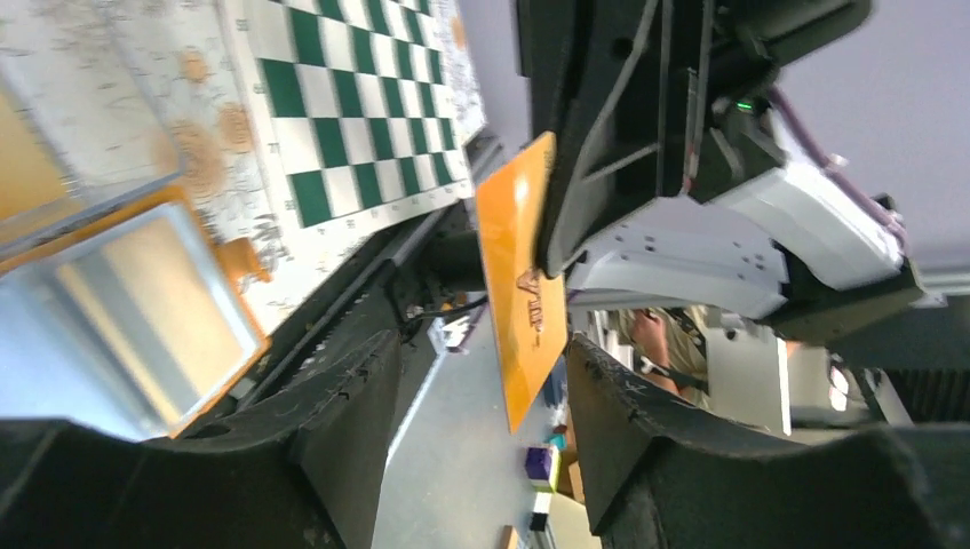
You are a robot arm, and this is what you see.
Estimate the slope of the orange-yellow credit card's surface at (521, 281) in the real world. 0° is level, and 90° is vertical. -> 12 deg.
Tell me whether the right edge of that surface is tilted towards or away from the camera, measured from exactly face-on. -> Away from the camera.
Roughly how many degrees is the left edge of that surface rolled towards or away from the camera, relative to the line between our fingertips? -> Towards the camera by 62 deg.
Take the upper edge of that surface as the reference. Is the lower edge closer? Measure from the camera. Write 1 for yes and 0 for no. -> 0
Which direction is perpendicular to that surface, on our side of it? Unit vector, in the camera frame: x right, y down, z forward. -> (0.88, 0.10, -0.47)
